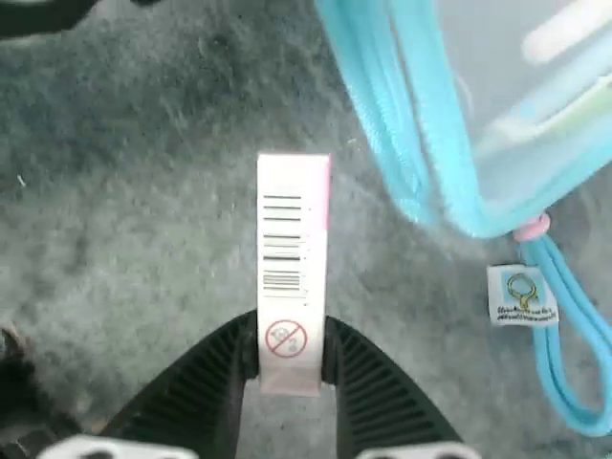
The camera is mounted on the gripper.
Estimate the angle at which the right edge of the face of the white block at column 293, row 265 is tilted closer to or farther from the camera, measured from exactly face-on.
closer to the camera by 4 deg
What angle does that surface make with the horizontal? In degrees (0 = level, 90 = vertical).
3 deg
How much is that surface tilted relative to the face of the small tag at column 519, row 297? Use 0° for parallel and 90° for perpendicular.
3 deg
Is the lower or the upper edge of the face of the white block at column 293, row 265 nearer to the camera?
the upper edge
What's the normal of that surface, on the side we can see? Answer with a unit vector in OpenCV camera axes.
(-0.03, 0.35, -0.94)
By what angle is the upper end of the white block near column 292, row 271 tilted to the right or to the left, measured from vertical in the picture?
to the right by 1 deg
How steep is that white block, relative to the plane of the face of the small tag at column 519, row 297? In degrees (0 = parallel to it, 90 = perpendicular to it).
2 deg
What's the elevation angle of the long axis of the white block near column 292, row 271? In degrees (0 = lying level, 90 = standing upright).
1 deg
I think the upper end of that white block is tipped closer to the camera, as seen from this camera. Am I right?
yes
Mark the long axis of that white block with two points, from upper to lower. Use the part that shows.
column 294, row 153 and column 289, row 396
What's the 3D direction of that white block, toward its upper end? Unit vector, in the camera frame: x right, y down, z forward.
(0.03, -0.94, -0.35)
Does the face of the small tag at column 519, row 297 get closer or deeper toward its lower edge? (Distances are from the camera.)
deeper
